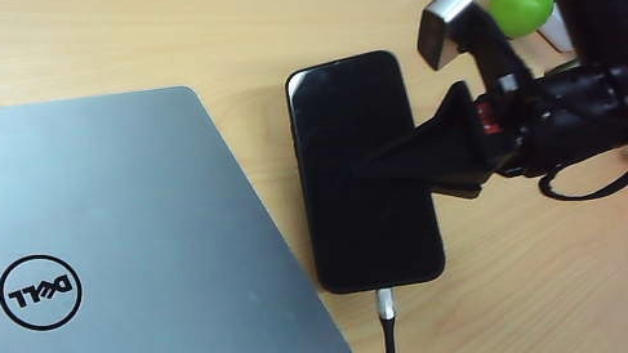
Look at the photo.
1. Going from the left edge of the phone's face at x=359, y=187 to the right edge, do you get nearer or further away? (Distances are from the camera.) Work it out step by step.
Normal (right, down, forward): x=-0.22, y=-0.23, z=-0.95
Result: nearer
